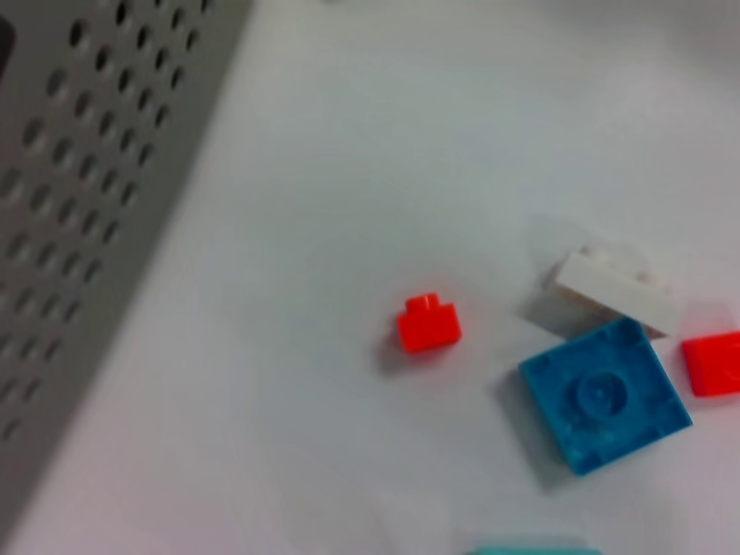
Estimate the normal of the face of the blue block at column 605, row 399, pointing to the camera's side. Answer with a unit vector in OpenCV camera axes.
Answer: [-0.13, -0.09, -0.99]
